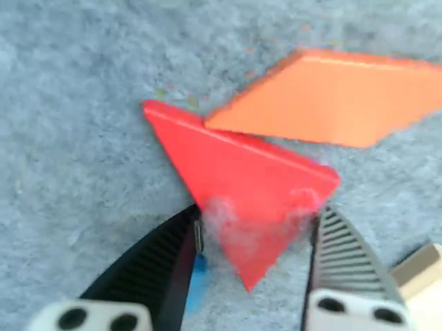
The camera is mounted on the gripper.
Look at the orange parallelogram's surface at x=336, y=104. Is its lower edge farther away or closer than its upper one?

Farther away.

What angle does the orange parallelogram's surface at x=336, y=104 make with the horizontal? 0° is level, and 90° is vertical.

8 degrees.

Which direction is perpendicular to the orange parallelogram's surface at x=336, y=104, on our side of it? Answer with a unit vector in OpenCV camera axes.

[-0.09, 0.65, -0.76]

